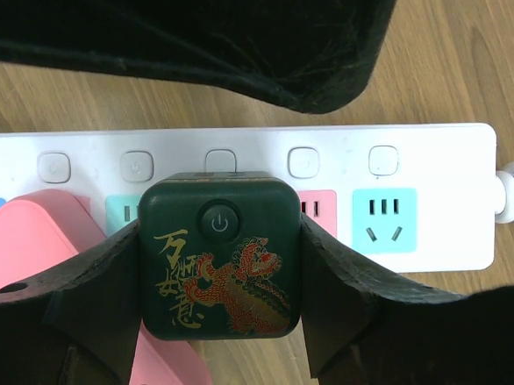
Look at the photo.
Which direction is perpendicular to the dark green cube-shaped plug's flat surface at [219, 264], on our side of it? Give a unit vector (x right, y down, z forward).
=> x=0.10, y=0.14, z=-0.98
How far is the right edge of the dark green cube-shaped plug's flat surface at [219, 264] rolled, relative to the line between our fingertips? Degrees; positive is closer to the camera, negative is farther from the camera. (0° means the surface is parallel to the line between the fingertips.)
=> -3
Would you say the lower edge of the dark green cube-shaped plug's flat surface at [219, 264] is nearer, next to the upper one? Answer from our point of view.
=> No
